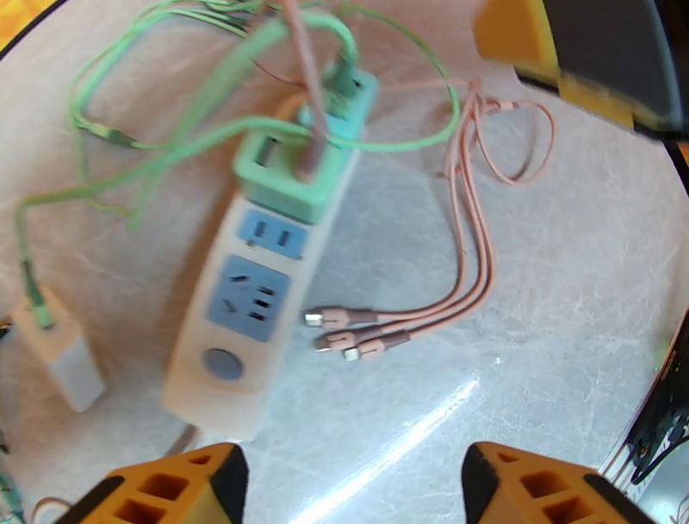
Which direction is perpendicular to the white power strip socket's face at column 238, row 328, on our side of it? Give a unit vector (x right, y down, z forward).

(0.18, -0.16, -0.97)

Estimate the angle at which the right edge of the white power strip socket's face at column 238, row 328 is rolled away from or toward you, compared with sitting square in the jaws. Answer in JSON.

{"direction": "away", "degrees": 10}

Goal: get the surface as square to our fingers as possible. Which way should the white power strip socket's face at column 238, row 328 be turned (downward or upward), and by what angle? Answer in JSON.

{"turn": "down", "degrees": 35}

